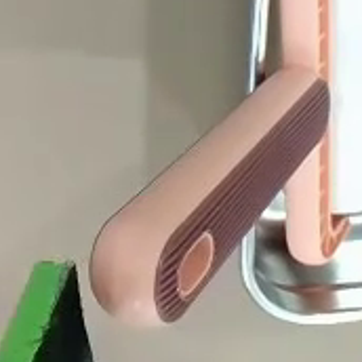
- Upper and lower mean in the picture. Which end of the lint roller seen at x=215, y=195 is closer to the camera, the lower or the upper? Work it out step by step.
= Ends: upper x=322, y=79; lower x=106, y=310
Axis, lower to upper (right, down, forward): x=0.47, y=-0.45, z=0.76
Result: The lower end.
